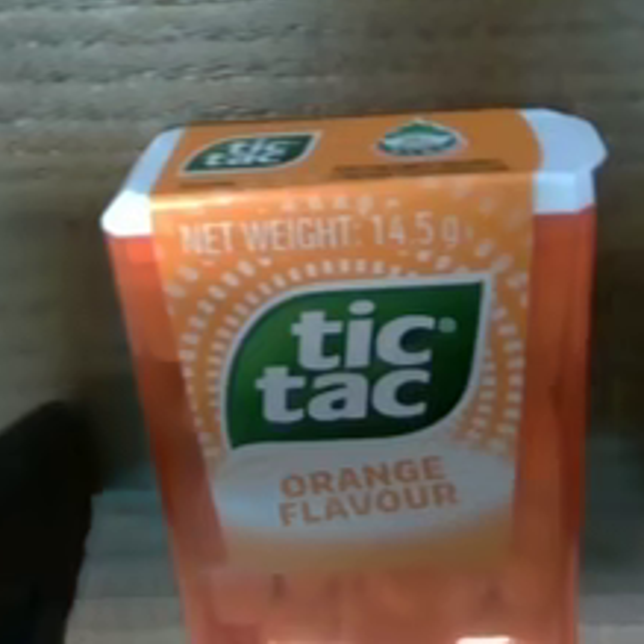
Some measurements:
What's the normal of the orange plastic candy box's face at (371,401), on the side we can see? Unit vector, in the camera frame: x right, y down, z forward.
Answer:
x=-0.04, y=0.54, z=-0.84
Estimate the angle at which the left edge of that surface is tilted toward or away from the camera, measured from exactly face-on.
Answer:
0°
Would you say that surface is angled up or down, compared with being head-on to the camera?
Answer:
Down
